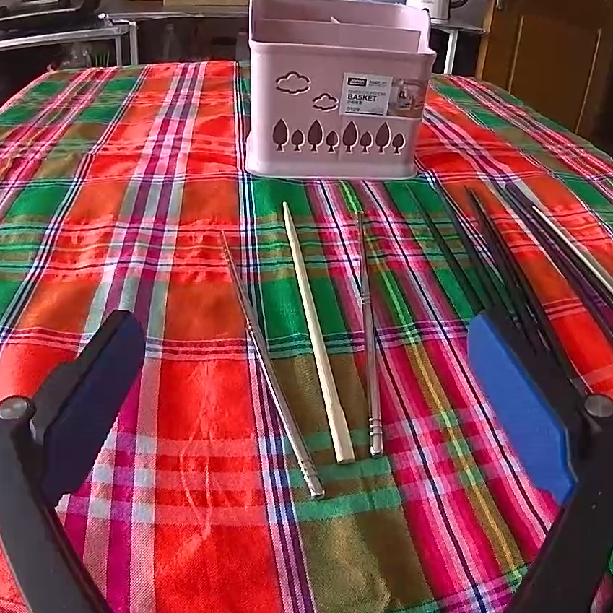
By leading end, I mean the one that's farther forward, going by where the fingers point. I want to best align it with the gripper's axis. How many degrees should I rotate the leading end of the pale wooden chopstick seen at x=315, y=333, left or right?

Turn it right by 9 degrees.

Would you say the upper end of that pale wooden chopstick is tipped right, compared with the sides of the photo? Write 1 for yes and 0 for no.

0

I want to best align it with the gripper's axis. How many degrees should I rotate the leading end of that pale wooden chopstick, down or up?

Turn it down by 15 degrees.

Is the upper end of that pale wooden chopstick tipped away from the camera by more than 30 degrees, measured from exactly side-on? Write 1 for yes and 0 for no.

1

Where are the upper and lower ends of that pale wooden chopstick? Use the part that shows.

x=284, y=201 and x=347, y=463

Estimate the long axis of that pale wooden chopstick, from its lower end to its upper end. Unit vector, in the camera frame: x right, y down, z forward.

(-0.16, -0.70, 0.70)

